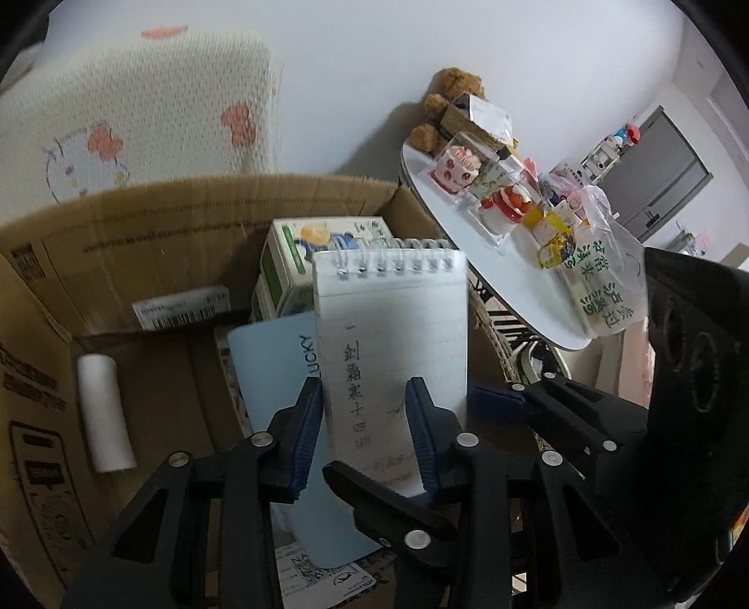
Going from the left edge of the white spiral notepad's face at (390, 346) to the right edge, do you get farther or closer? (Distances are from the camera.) farther
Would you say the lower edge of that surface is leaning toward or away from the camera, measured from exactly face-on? away
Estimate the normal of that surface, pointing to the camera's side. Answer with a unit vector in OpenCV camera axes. [0.37, 0.09, -0.92]
